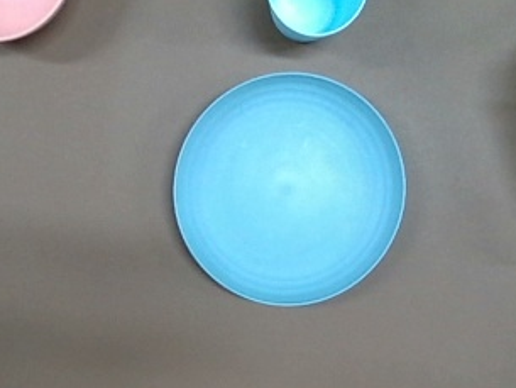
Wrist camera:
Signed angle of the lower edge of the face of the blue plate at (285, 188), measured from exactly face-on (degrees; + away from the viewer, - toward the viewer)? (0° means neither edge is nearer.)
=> 0
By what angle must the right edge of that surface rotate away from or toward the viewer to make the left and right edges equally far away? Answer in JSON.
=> {"turn": "toward", "degrees": 6}
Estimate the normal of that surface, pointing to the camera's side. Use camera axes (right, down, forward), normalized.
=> x=0.07, y=0.01, z=-1.00
